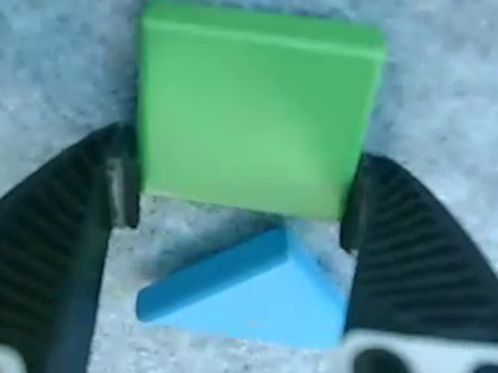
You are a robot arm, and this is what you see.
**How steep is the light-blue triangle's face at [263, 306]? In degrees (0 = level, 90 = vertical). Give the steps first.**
Normal (right, down, forward): [-0.05, 0.76, -0.65]
Up: [-0.09, 0.72, -0.69]
Result: 4°

